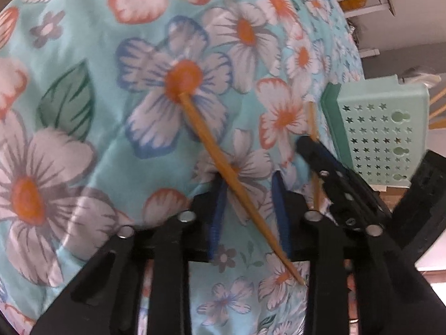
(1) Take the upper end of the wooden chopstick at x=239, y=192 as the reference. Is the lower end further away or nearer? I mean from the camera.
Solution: Further away
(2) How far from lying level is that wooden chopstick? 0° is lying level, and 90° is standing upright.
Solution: 1°
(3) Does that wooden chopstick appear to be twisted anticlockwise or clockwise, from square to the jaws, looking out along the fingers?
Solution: Anticlockwise
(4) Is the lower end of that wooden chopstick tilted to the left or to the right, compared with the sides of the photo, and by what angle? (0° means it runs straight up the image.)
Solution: Right by 32°
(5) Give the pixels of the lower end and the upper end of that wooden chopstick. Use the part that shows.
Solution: x=304, y=285 and x=181, y=92
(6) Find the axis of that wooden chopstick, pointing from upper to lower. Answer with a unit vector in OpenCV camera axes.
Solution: x=0.45, y=0.74, z=0.51
